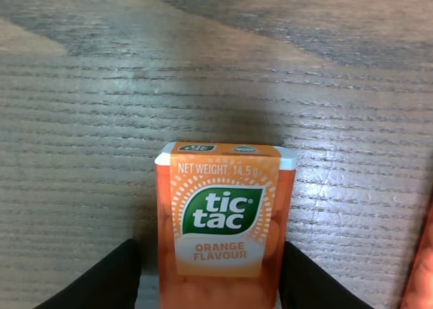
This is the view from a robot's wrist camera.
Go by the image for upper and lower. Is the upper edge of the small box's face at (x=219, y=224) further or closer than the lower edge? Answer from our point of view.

Closer

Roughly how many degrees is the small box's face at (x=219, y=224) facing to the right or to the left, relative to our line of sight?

2 degrees to the right

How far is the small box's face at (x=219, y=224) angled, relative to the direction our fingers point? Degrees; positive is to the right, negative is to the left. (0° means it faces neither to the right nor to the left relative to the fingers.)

3

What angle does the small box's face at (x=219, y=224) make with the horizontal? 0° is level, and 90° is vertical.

0 degrees

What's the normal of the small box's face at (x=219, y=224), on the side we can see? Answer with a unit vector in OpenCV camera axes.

[0.03, 0.23, -0.97]

